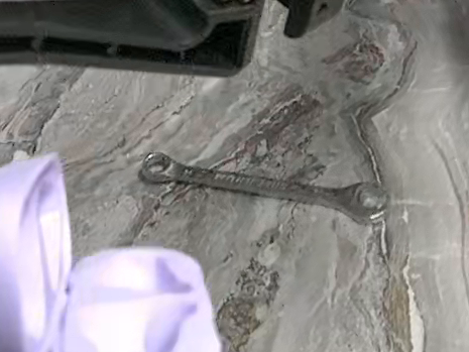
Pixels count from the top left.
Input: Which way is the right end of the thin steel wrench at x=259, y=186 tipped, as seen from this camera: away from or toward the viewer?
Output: Toward
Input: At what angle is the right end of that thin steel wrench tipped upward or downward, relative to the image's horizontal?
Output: Down by 9 degrees
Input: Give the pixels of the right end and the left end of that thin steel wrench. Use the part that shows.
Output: x=386, y=206 and x=139, y=167
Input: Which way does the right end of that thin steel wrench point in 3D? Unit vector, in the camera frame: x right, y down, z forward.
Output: (0.93, 0.12, -0.36)
